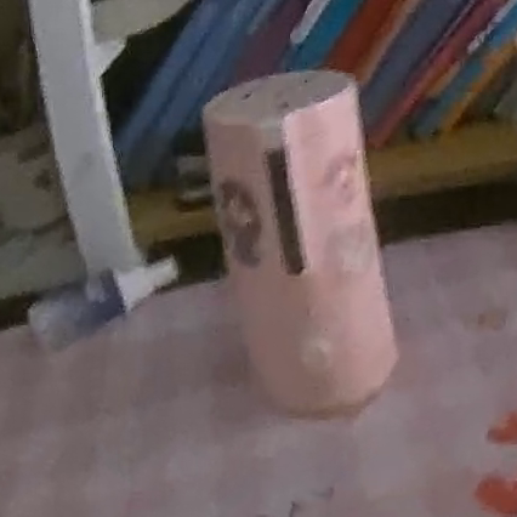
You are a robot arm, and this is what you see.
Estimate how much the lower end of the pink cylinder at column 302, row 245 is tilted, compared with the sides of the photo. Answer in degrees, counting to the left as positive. -10
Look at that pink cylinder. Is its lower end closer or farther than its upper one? farther
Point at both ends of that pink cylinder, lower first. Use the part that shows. column 338, row 414 and column 278, row 75
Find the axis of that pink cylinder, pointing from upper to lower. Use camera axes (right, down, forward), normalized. x=0.20, y=0.90, z=0.39
